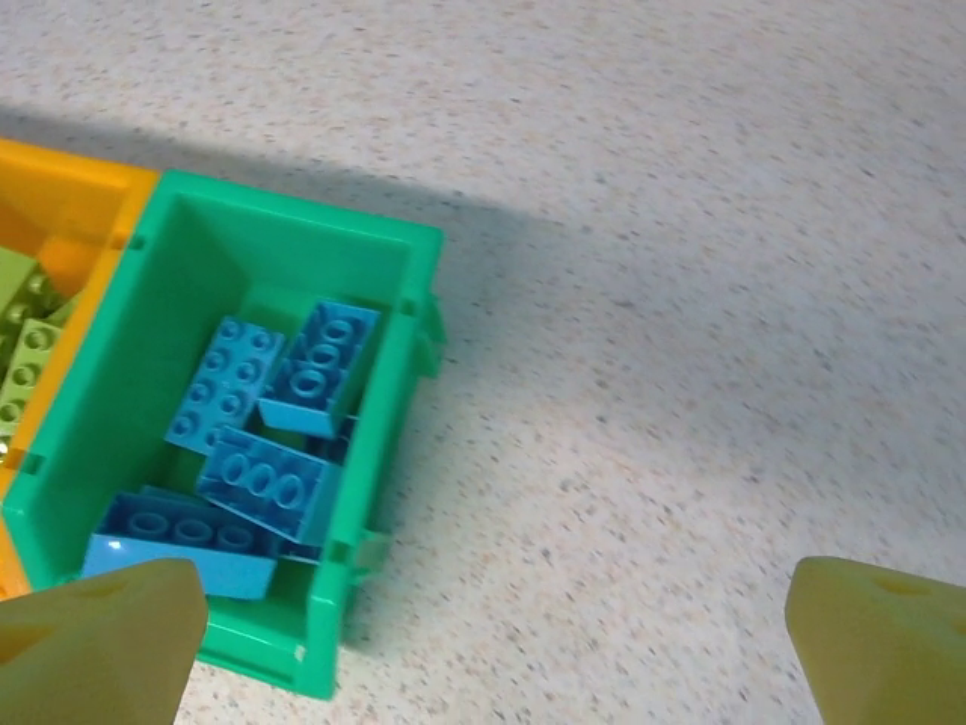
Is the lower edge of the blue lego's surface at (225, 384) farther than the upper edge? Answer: No
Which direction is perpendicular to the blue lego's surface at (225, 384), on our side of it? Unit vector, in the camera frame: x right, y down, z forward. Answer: (0.00, -0.33, -0.94)
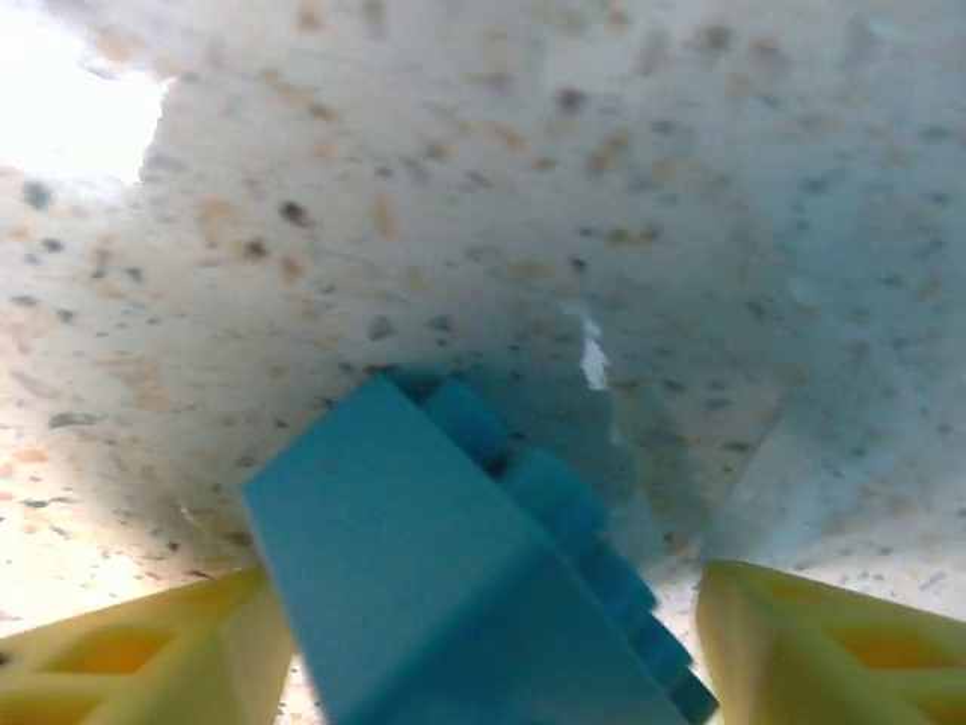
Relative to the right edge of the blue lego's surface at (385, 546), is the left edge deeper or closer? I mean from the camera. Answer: Deeper
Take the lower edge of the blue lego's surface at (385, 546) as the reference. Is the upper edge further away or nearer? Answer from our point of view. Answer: Further away
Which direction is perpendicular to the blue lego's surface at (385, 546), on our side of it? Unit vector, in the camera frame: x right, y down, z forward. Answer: (-0.40, -0.67, -0.62)
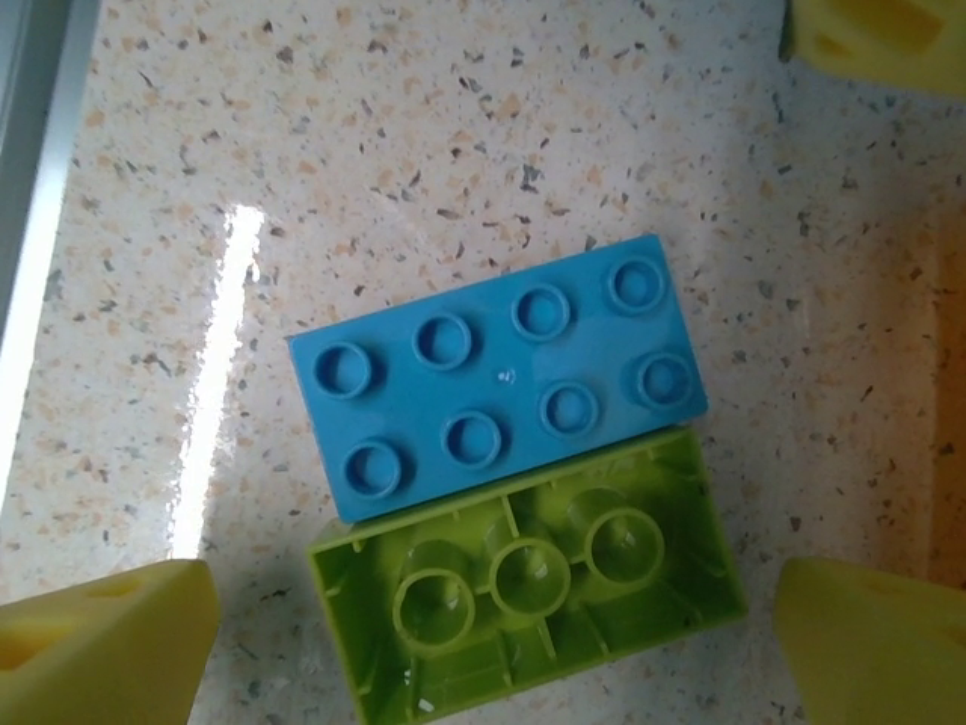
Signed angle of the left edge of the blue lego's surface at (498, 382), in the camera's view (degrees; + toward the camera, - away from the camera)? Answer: 5
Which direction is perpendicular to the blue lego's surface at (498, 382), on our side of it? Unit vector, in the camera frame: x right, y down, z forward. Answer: (0.06, -0.04, -1.00)
